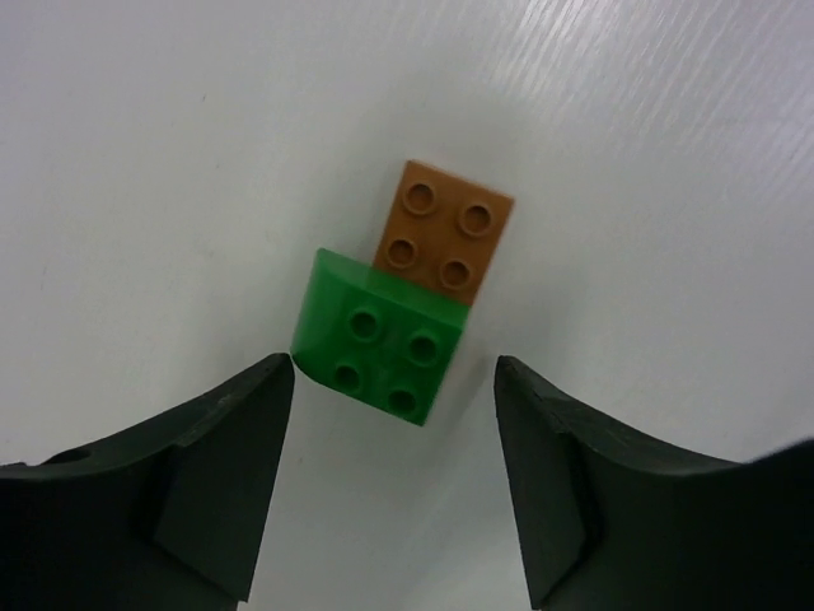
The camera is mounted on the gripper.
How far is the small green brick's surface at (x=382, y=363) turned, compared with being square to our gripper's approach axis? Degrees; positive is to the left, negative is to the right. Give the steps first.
Normal (right, down, forward): x=-0.12, y=0.37, z=-0.92
Fingers: x=0.00, y=-0.77, z=0.64
Result: 7
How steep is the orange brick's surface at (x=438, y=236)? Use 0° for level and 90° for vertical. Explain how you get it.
Normal (right, down, forward): x=-0.12, y=0.24, z=-0.96
Up: x=-0.12, y=0.33, z=-0.93
Result: 5°
